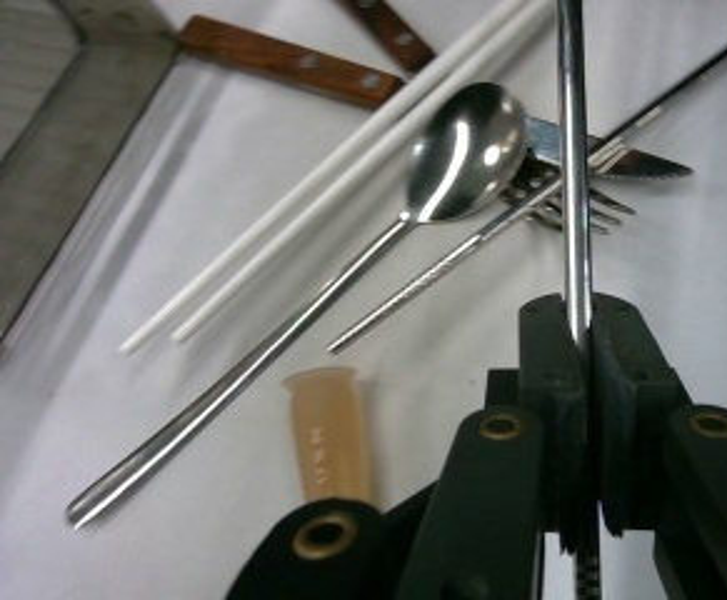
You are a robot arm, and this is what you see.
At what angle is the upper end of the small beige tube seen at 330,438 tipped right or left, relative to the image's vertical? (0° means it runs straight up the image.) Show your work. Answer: Ends: upper 320,368; lower 340,512
Result: left by 8°
